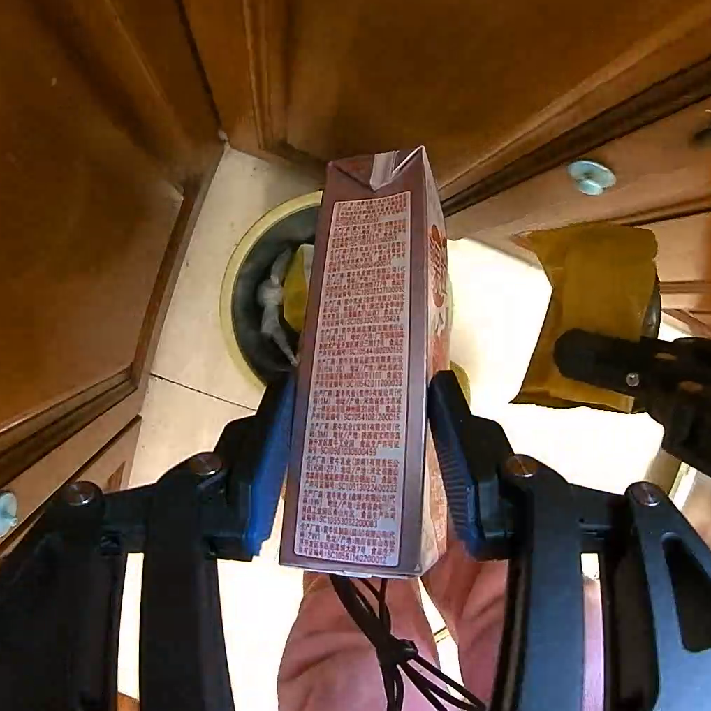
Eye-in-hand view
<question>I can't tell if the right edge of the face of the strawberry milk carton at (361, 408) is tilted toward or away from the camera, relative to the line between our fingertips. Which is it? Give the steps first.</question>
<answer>Normal (right, down, forward): x=-0.32, y=-0.31, z=-0.90
Line between the fingertips: x=1.00, y=0.00, z=0.01
Result: toward the camera</answer>
